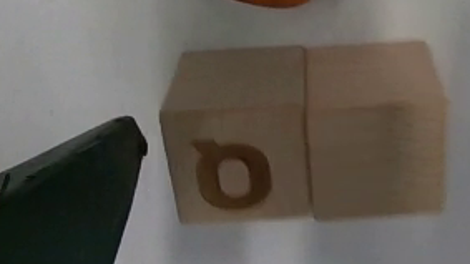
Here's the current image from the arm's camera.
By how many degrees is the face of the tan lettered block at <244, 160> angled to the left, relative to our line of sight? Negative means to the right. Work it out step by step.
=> Normal (right, down, forward): x=-0.10, y=0.54, z=-0.84
Result: 6
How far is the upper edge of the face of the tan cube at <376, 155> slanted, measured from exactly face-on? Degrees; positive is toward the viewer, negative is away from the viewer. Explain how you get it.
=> Normal (right, down, forward): x=-0.07, y=0.56, z=-0.83
Result: 36
